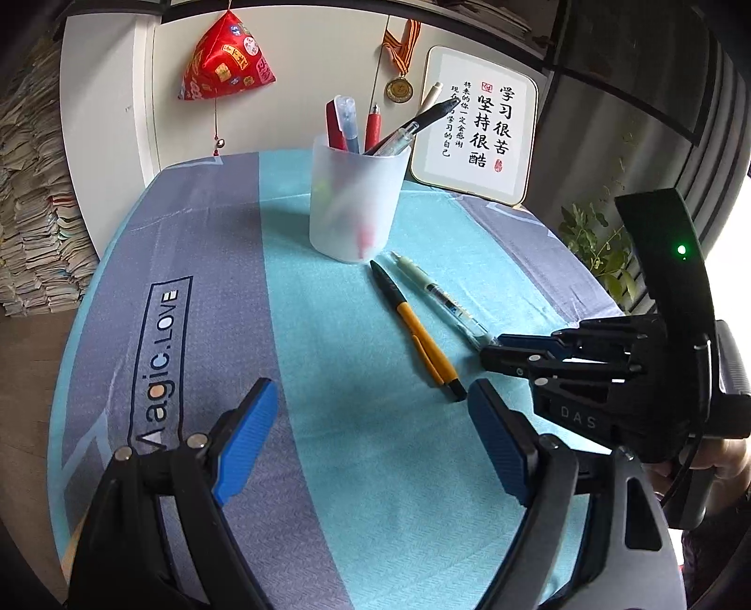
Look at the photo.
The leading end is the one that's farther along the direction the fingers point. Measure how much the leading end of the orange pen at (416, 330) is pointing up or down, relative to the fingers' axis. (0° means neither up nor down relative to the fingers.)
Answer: Up by 37°
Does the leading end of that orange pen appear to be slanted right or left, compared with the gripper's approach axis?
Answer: Left
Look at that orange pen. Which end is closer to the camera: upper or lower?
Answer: The lower end
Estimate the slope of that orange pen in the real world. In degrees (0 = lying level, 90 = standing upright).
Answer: 0°
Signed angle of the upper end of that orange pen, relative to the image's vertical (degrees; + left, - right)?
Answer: 33
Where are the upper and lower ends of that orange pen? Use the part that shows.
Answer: (371, 260) and (460, 400)
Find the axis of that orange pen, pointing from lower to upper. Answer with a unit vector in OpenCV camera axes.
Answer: x=-0.42, y=-0.72, z=0.56
